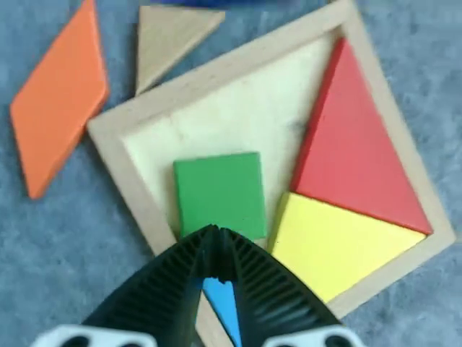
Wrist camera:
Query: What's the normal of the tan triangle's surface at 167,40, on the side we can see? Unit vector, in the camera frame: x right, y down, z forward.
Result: x=0.17, y=0.01, z=-0.99
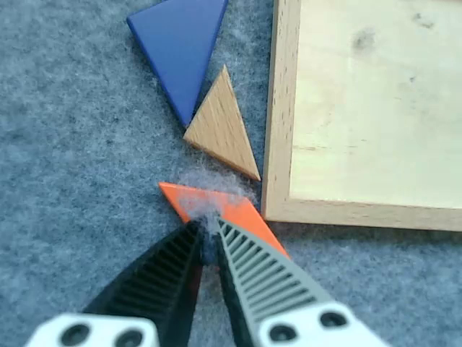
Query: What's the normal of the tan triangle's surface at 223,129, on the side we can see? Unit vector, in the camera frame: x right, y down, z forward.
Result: x=0.12, y=-0.08, z=-0.99
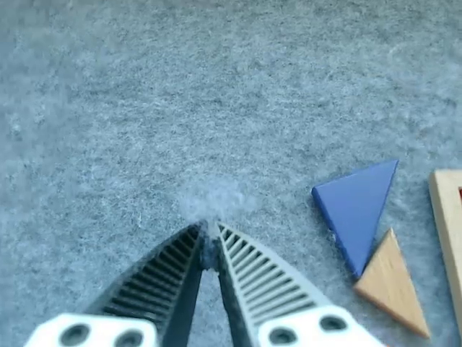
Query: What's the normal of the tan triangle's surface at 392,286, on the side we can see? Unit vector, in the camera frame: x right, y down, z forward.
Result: x=-0.08, y=-0.43, z=-0.90
